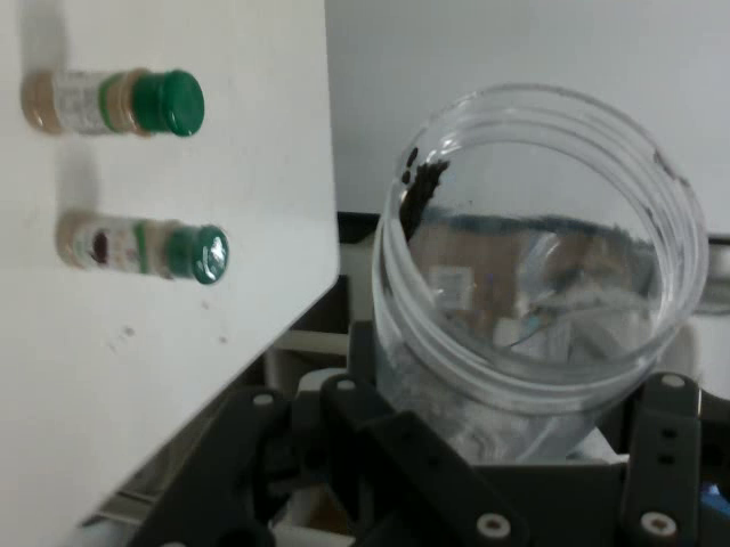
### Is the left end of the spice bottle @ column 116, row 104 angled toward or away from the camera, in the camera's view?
away from the camera

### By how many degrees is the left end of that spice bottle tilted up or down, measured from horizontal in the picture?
up by 1°

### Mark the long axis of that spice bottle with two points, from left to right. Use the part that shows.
column 21, row 102 and column 203, row 105

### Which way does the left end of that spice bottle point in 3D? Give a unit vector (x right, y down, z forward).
[-0.95, -0.09, 0.31]

